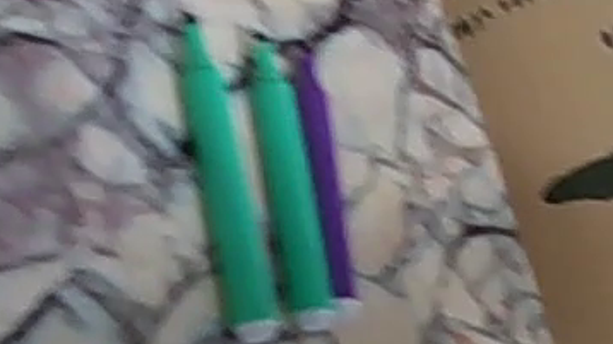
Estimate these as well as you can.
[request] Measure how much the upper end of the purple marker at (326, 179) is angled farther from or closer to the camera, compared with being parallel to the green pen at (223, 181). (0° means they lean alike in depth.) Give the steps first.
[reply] Ends: upper (303, 53); lower (347, 306)
Axis, lower to upper (right, down, forward): (-0.15, -0.90, 0.40)
Other ends: upper (186, 21); lower (258, 342)
Other axis, lower to upper: (-0.22, -0.95, 0.24)
Result: 10° farther from the camera
